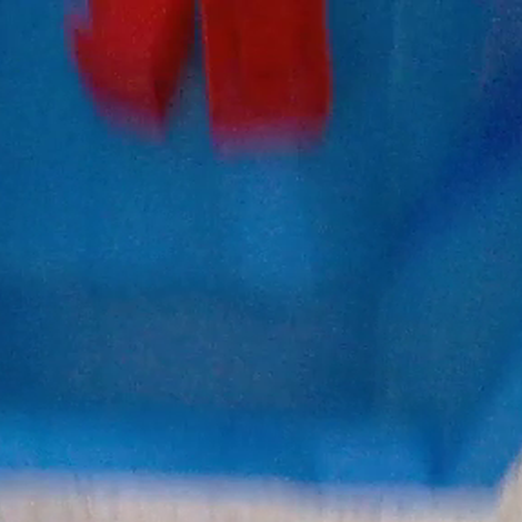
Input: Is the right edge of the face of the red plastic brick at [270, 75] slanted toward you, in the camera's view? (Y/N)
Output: N
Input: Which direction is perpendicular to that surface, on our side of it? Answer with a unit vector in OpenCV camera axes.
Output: x=0.23, y=0.14, z=-0.96
